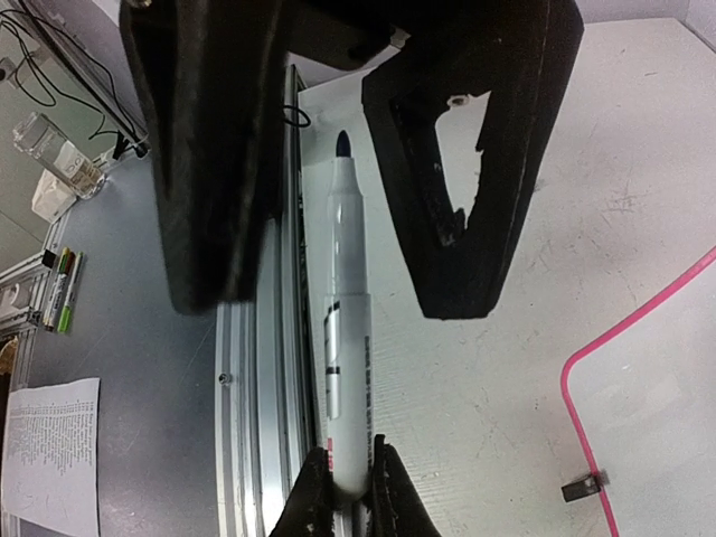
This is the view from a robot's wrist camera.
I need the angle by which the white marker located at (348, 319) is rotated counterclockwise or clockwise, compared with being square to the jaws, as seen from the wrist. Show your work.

Ends: upper (348, 131); lower (349, 507)
Axis, lower to upper (right, down, forward): (-0.01, -0.99, 0.10)
Fingers: (-0.02, -0.44, 0.90)
Result: 0°

